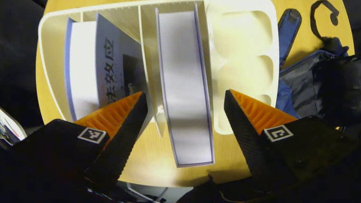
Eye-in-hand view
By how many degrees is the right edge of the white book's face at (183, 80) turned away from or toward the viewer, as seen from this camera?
toward by 1°
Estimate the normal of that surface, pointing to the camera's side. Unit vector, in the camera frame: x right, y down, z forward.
x=-0.03, y=0.28, z=-0.96
